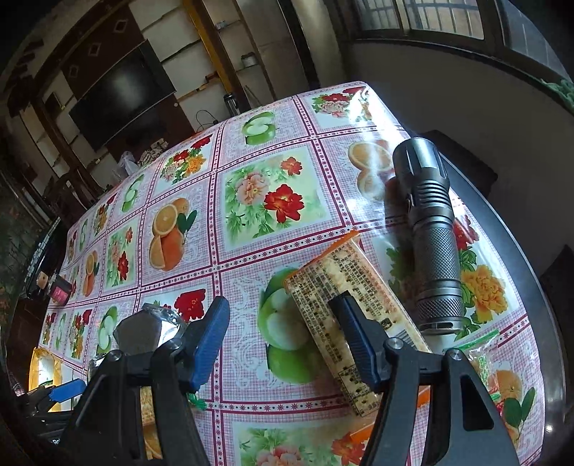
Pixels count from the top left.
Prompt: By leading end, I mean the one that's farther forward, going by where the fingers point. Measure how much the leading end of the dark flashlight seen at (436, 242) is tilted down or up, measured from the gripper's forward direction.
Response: up by 51°

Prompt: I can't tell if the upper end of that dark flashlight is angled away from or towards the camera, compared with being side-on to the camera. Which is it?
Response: away

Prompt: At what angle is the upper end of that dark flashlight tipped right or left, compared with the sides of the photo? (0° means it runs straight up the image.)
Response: left by 7°

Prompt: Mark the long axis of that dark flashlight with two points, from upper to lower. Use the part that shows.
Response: (411, 138) and (437, 349)

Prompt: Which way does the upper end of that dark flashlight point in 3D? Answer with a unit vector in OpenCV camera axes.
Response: x=0.16, y=-0.88, z=0.44

